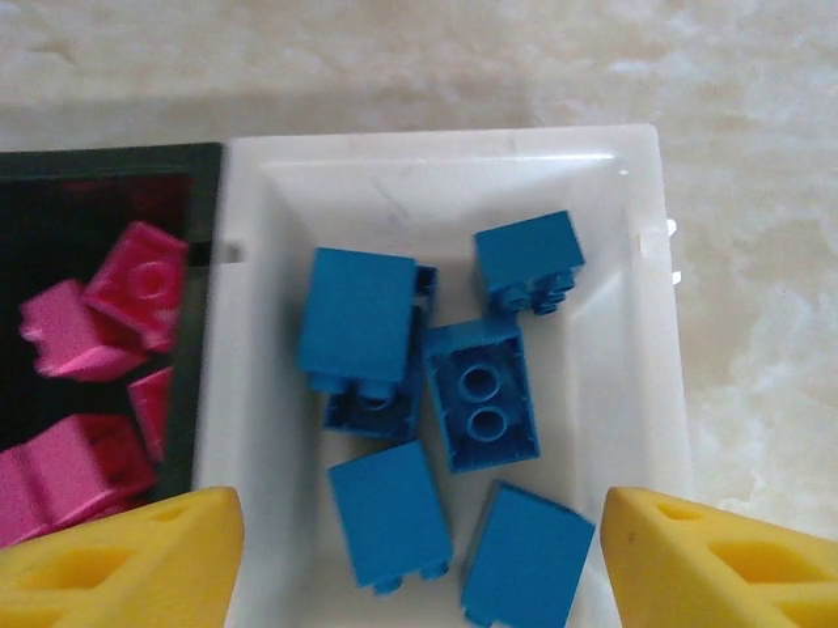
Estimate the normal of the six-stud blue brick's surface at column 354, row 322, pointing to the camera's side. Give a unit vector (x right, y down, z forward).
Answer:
x=0.01, y=-0.24, z=-0.97
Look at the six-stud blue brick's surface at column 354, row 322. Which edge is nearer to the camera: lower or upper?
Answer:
The lower edge
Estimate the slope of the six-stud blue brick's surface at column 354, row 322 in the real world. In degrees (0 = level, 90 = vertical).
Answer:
5°
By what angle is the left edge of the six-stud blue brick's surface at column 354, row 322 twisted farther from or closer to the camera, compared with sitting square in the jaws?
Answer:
Closer to the camera by 1°
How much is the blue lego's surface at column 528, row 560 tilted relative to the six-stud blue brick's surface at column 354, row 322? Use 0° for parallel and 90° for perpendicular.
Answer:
5°
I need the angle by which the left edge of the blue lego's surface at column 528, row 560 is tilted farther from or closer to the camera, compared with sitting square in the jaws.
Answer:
Farther from the camera by 3°
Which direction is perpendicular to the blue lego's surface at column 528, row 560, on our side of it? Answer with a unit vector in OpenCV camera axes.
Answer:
x=-0.06, y=-0.20, z=-0.98
